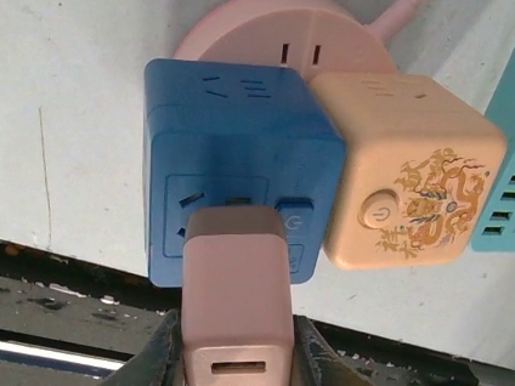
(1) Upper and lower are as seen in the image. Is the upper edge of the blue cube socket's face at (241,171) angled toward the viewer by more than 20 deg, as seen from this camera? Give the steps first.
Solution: Normal (right, down, forward): x=0.19, y=0.51, z=-0.84
Result: yes
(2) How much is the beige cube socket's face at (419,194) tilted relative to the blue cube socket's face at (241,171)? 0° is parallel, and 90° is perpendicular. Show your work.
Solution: Normal (right, down, forward): x=0.25, y=0.52, z=-0.82
Other normal: x=0.19, y=0.51, z=-0.84
Result: 4 deg
